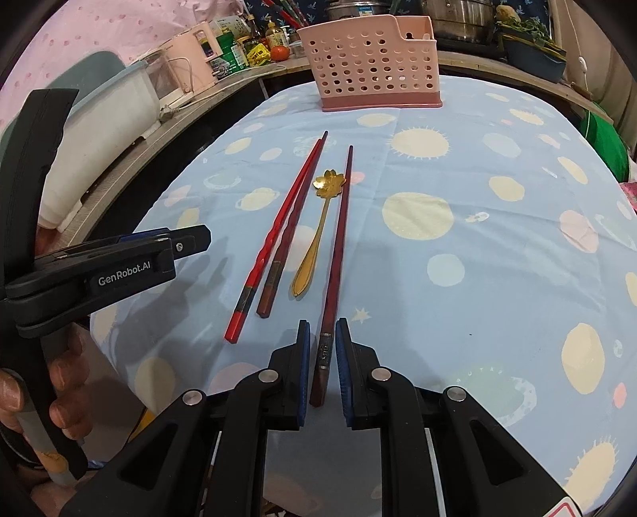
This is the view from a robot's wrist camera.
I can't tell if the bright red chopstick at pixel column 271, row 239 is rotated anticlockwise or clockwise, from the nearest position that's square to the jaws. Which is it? clockwise
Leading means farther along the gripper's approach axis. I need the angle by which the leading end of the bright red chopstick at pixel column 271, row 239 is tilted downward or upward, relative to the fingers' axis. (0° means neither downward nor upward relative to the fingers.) upward by 44°
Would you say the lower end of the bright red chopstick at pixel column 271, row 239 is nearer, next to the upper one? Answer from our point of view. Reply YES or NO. YES
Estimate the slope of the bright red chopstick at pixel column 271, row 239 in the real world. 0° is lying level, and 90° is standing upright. 1°
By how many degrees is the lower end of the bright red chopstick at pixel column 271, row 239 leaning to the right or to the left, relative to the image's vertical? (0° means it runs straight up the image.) to the left by 24°
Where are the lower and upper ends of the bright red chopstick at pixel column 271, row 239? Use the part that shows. column 229, row 342 and column 321, row 139
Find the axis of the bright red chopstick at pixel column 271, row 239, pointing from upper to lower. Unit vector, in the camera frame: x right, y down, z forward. x=-0.25, y=0.81, z=-0.53
